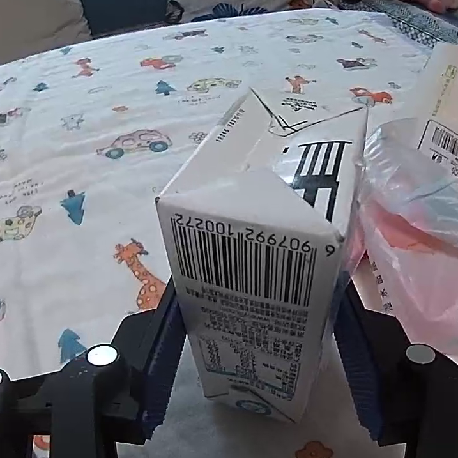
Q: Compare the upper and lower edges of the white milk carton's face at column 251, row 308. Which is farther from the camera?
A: Lower
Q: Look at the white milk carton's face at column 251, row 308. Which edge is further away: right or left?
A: Left
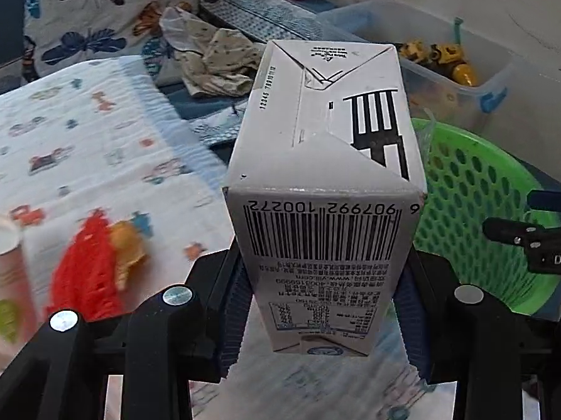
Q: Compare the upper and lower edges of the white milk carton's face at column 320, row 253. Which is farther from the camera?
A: Lower
